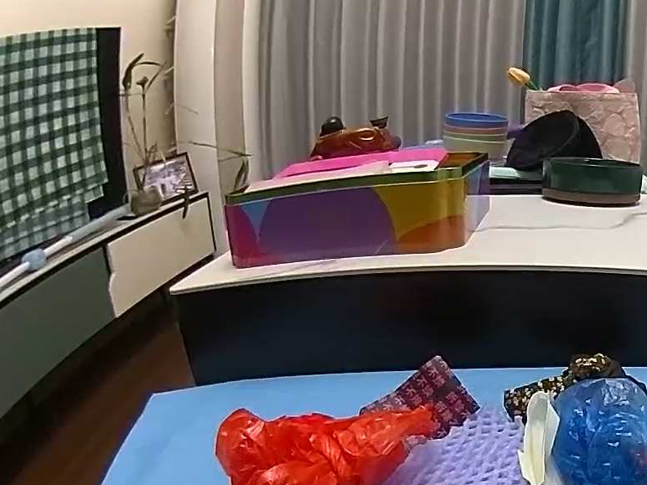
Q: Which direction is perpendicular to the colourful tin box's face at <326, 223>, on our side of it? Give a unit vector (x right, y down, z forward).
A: (-0.40, 0.23, -0.89)
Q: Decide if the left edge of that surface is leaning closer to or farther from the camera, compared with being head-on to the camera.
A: Farther from the camera.
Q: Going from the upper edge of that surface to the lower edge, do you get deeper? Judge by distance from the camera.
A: Yes.
